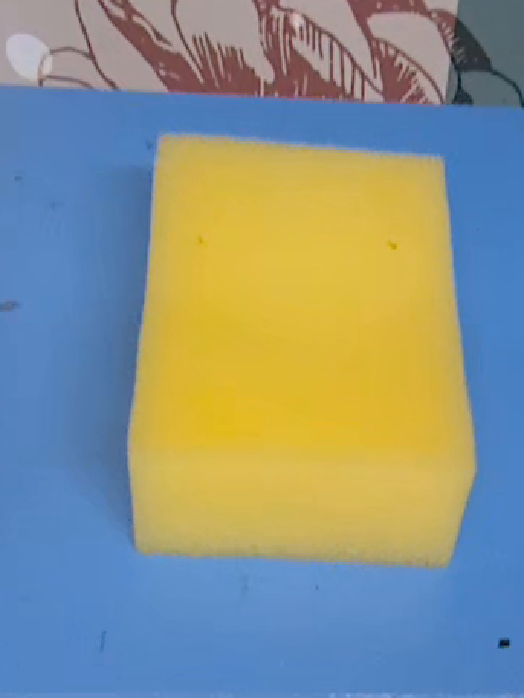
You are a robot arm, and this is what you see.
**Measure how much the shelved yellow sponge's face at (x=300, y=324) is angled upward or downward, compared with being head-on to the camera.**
49° up

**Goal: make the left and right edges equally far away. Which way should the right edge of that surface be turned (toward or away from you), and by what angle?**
turn it 5° toward me

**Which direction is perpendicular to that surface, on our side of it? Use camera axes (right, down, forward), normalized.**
(0.03, -0.75, -0.67)

